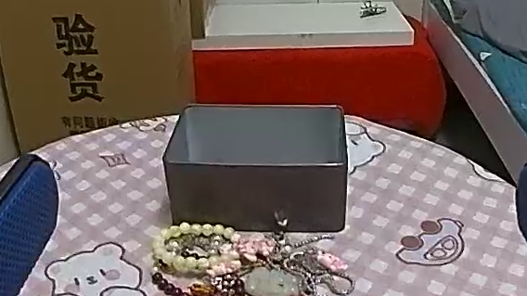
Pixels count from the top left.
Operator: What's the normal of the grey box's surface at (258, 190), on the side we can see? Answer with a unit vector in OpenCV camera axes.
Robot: (-0.06, 0.54, -0.84)
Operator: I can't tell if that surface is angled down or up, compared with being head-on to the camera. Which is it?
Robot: Down
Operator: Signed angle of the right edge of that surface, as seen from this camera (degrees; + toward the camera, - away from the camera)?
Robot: 5
